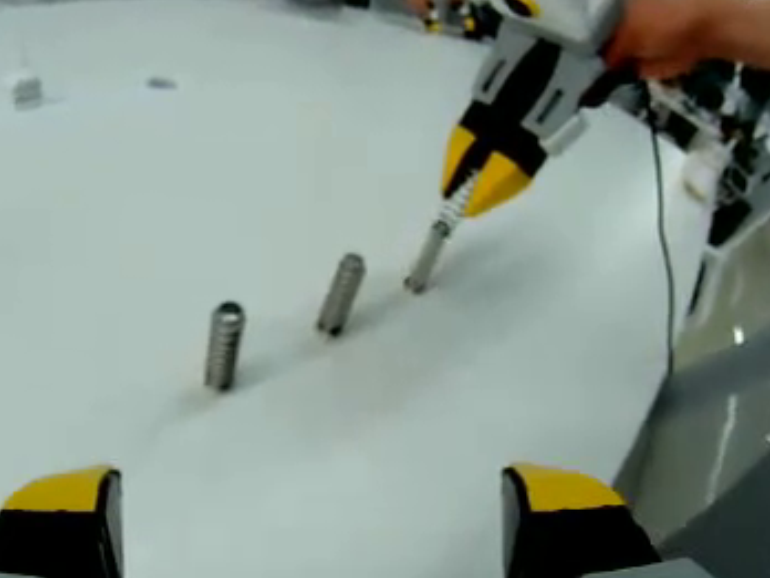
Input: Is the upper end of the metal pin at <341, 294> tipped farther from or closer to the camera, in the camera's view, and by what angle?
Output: closer to the camera by 42 degrees
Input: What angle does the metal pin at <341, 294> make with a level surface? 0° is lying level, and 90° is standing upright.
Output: 89 degrees
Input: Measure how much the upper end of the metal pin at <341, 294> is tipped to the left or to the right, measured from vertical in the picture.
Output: to the right by 20 degrees
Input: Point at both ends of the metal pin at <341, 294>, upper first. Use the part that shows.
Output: <356, 254> and <326, 334>
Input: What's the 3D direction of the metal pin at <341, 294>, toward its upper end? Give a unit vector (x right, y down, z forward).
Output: (0.32, -0.71, -0.62)
